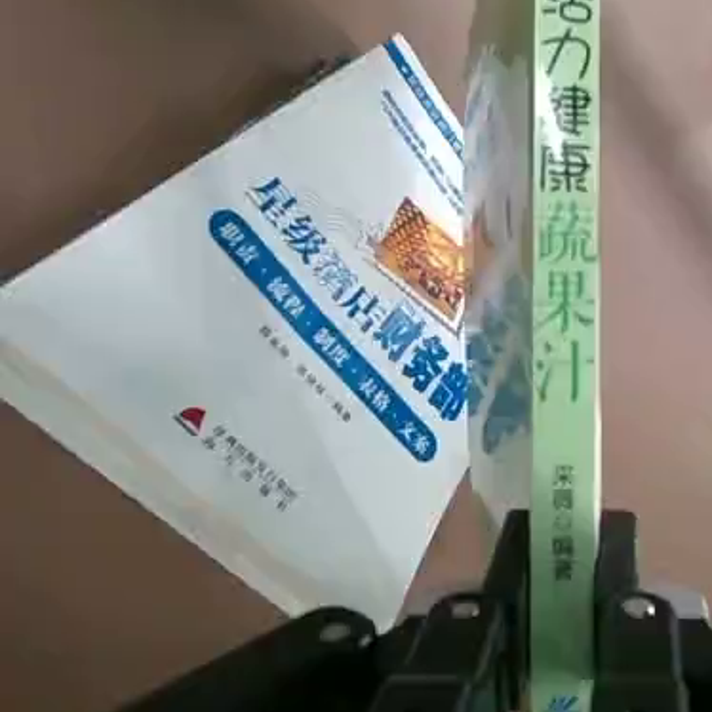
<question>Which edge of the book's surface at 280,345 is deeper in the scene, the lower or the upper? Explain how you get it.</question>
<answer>Normal (right, down, forward): (0.58, -0.24, -0.78)
Result: The upper edge.</answer>
